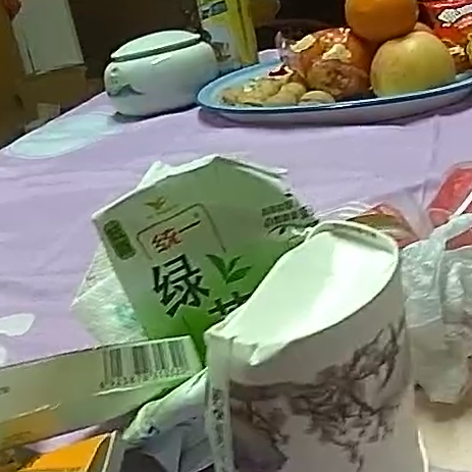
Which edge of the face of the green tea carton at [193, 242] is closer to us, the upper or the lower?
Upper
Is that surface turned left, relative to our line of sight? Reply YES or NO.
YES
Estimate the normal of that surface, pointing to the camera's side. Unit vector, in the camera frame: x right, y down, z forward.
x=-0.24, y=0.27, z=-0.93
